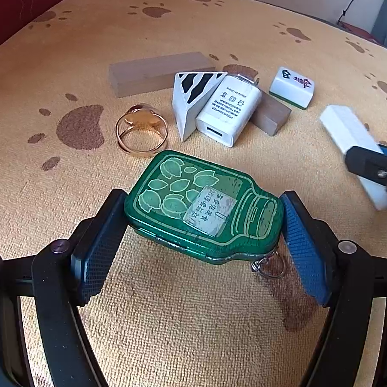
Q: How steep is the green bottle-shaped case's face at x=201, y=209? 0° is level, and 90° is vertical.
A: 8°
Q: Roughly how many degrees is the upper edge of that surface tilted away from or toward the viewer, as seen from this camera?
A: away from the viewer by 27°
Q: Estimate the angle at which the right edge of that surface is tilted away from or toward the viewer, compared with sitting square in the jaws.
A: away from the viewer by 2°
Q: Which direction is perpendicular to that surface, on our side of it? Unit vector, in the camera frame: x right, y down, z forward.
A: (0.02, -0.51, -0.86)
